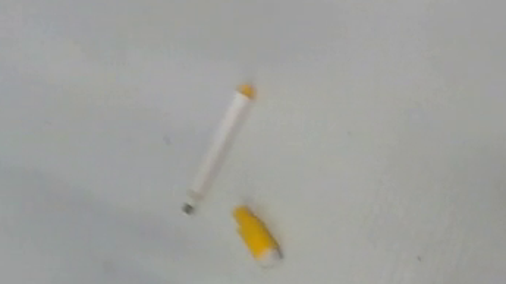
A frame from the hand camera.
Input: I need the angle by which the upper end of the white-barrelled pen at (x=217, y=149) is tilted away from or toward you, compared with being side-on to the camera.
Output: Toward me by 7 deg.
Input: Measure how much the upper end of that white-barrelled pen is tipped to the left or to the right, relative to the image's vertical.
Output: To the right by 27 deg.
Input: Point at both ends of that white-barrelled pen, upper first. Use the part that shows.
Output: (x=250, y=85) and (x=185, y=213)
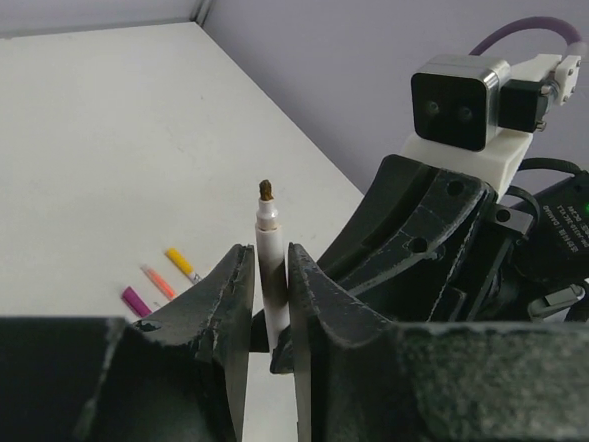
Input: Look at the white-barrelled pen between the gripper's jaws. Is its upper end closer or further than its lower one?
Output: Closer.
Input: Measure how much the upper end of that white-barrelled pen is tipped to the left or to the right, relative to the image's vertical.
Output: To the left by 5 deg.
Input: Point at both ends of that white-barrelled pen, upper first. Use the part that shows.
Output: (x=264, y=180) and (x=279, y=352)
